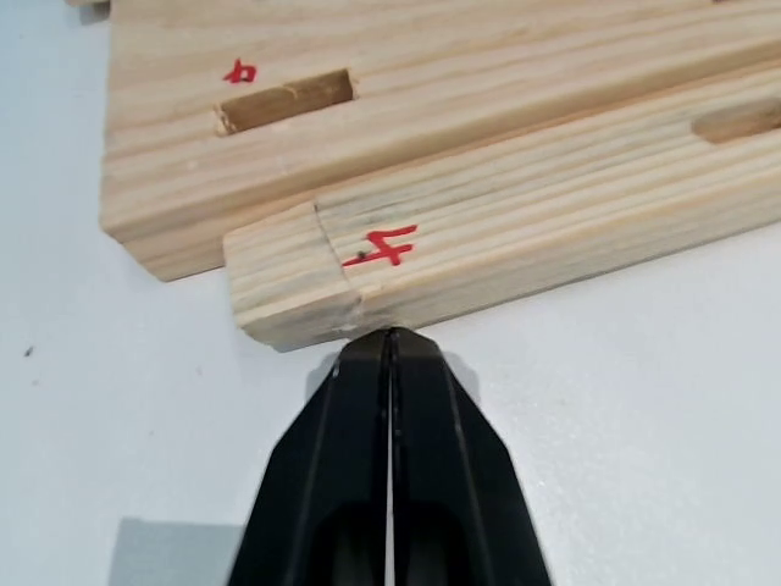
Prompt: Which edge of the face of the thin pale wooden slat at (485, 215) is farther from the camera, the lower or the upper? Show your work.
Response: Normal (right, down, forward): [-0.09, -0.44, -0.90]
Result: upper

